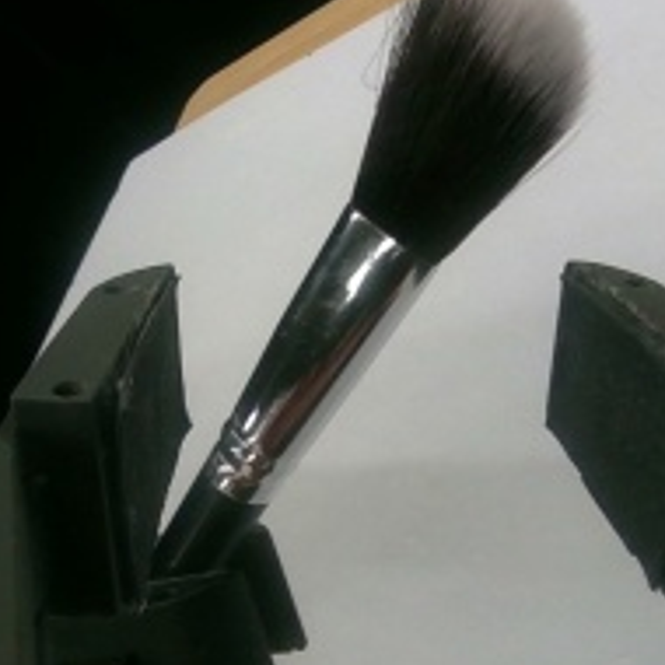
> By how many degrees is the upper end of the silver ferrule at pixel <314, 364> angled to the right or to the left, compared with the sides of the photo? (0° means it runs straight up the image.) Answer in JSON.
{"direction": "right", "degrees": 32}
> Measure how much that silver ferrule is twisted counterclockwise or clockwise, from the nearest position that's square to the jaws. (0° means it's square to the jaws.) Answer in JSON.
{"direction": "CW", "degrees": 30}
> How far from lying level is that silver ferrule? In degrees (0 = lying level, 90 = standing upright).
14°
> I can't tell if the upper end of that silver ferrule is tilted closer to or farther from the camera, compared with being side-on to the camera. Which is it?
closer
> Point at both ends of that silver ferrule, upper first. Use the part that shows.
<397, 233> and <230, 495>
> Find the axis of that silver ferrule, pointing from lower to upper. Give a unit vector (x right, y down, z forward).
x=0.52, y=-0.81, z=-0.27
